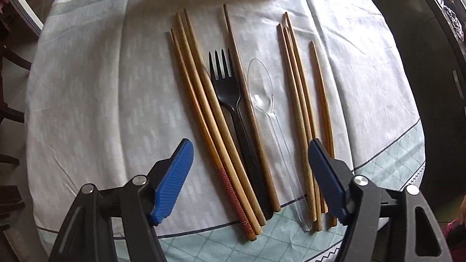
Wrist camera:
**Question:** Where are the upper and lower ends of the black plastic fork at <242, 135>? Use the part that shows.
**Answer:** <216, 49> and <270, 218>

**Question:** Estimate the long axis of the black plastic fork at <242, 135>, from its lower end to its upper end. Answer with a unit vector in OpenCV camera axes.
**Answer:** (-0.30, -0.95, 0.04)

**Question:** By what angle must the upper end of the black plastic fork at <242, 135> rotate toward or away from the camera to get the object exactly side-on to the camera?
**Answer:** 0°

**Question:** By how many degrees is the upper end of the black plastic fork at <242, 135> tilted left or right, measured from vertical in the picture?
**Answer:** 18° left

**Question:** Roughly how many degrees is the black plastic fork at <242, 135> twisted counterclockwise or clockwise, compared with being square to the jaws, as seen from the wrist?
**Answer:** 20° counterclockwise

